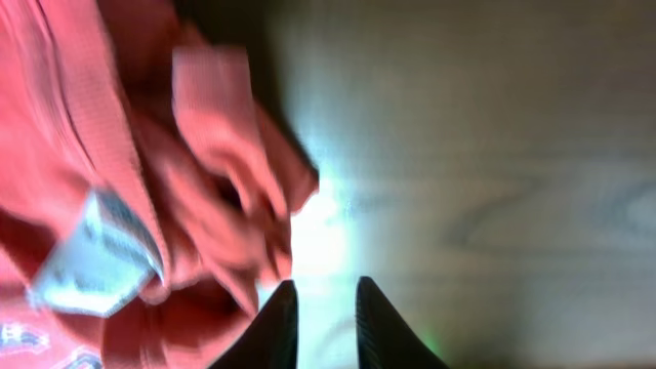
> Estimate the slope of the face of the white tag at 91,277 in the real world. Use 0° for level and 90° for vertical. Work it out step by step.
Normal (right, down, forward): [0.08, 0.29, -0.95]
Up: [0.06, 0.50, -0.86]
Result: 13°.
